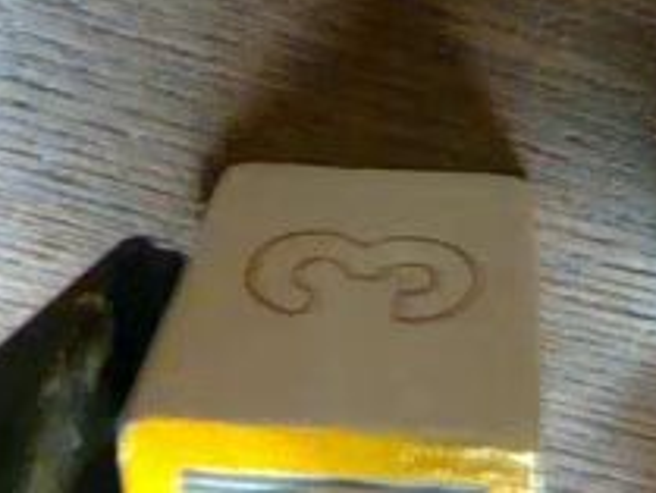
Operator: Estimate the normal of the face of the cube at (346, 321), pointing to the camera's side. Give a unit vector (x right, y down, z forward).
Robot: [-0.04, -0.76, -0.65]
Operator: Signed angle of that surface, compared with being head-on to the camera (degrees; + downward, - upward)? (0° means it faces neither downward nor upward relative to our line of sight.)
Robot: -45
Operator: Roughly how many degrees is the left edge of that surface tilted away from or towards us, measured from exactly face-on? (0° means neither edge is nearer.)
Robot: away from us by 2 deg
